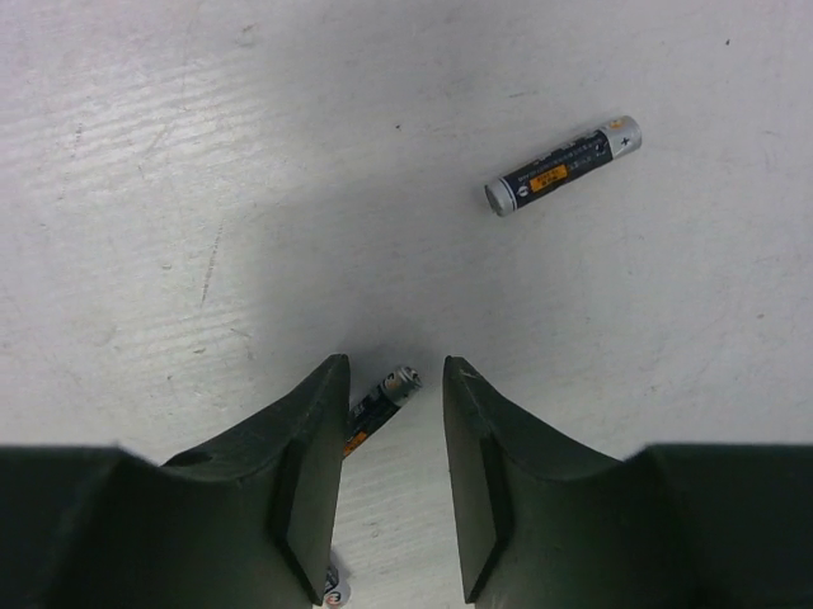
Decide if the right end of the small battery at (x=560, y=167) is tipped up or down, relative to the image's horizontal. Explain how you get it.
Ends: right (x=638, y=125); left (x=489, y=203)
Result: Up.
